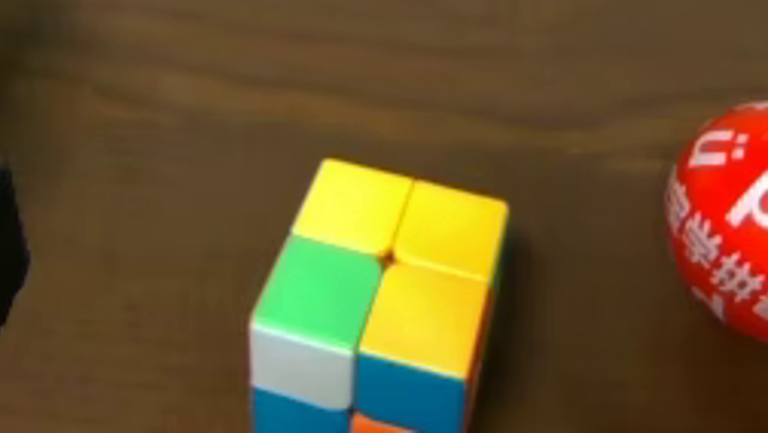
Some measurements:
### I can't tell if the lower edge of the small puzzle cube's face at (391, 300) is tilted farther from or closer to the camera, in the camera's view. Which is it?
Closer

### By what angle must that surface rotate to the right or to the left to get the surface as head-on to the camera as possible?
Turn it left by 2 degrees

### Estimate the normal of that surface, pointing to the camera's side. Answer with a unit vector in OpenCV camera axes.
[0.02, -0.65, -0.76]

